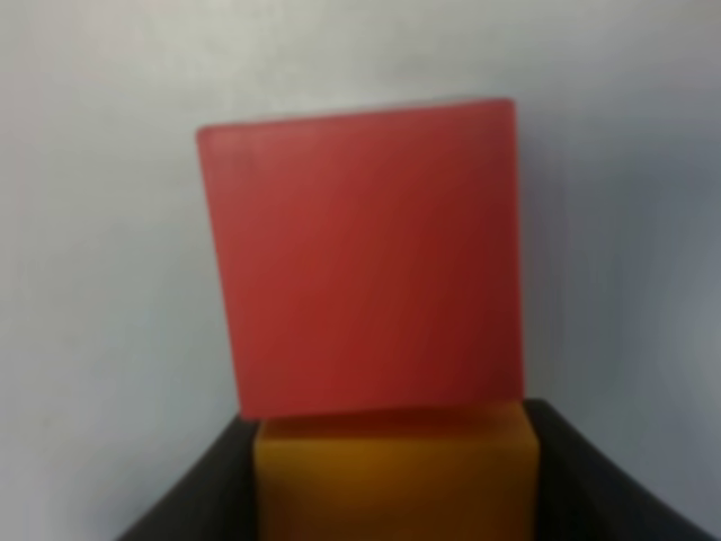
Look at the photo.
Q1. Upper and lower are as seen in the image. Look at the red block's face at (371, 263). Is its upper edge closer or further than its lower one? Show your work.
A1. Normal (right, down, forward): [0.04, 0.19, -0.98]
Result: Closer

